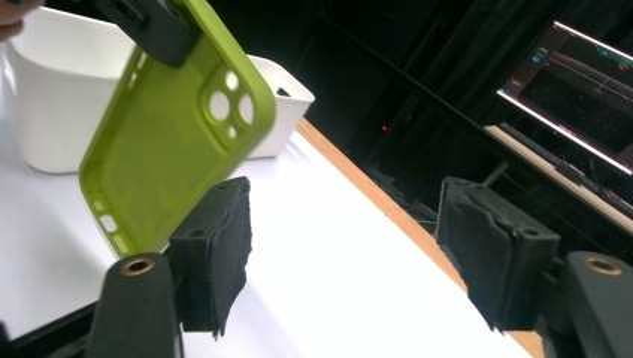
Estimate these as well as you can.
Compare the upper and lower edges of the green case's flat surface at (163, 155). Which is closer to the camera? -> upper
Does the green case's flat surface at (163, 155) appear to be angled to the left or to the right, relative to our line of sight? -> left
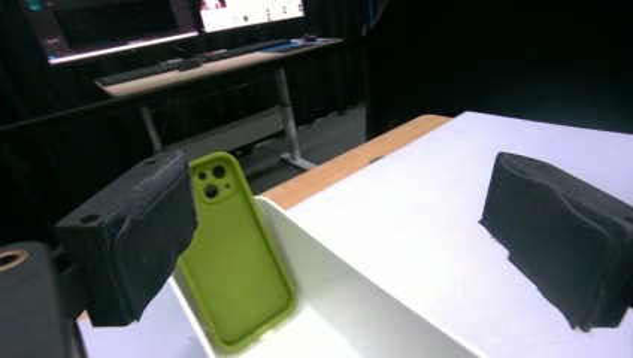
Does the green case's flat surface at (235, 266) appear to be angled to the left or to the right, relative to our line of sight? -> right
